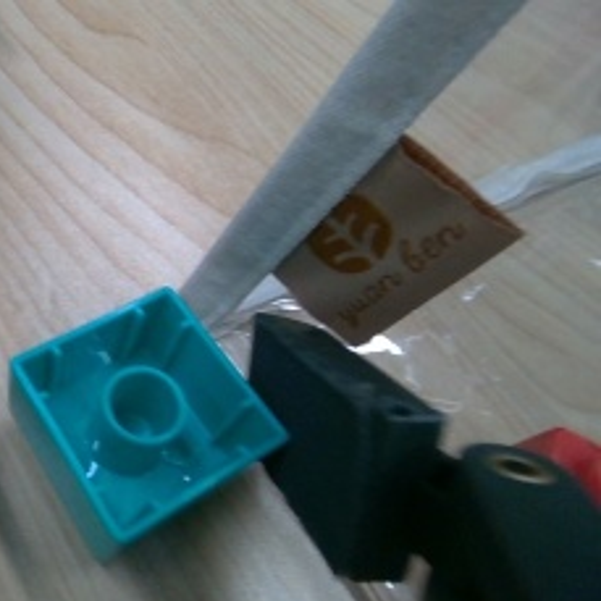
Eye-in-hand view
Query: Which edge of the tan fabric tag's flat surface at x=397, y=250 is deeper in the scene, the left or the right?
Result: Left.
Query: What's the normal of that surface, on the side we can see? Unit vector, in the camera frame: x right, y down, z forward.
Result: x=-0.49, y=0.50, z=-0.71
